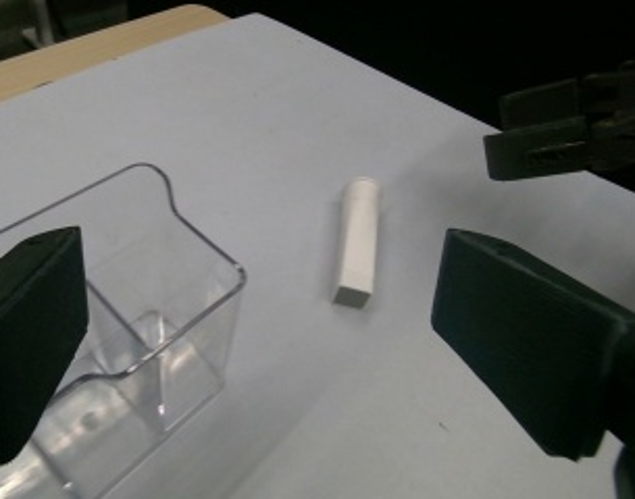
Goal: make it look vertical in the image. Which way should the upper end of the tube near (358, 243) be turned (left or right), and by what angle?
turn it 3° left
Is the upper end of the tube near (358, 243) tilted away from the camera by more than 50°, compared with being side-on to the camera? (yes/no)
no
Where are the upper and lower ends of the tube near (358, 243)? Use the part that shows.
(362, 177) and (354, 308)
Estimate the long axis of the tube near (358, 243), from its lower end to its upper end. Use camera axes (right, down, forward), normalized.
[0.10, -0.78, 0.61]
